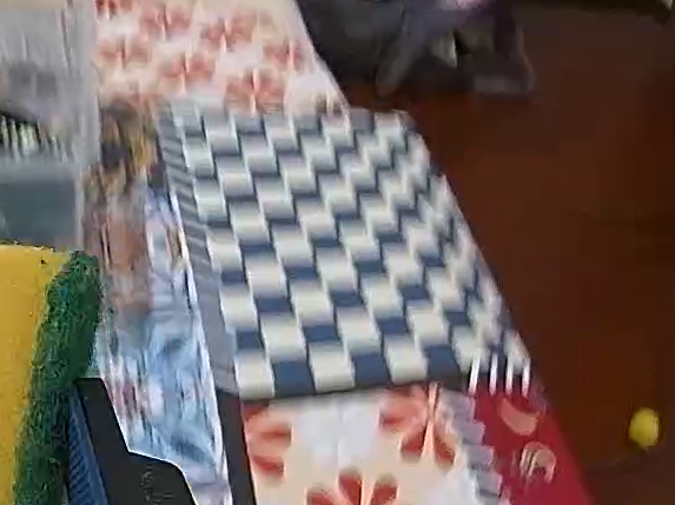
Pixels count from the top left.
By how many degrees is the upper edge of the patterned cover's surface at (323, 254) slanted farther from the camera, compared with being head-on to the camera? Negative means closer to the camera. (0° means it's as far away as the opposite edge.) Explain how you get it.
Normal (right, down, forward): (0.23, -0.71, -0.67)
Result: 46
